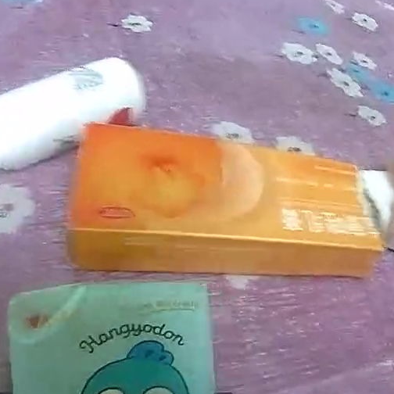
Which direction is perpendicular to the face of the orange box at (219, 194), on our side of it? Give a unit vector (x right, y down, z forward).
(0.17, -0.65, -0.74)
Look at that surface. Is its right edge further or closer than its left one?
further
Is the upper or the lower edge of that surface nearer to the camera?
the lower edge
